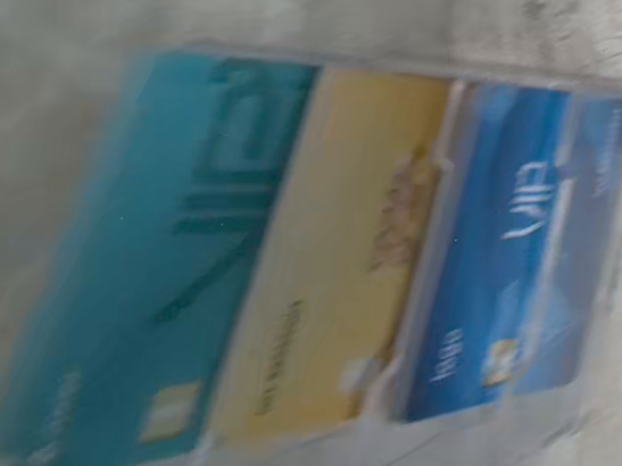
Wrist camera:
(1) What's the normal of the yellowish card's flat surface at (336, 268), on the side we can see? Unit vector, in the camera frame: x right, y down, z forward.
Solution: [0.34, 0.21, -0.92]
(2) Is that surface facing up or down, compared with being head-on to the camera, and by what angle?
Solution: 14 degrees down
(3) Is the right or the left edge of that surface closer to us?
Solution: the left edge
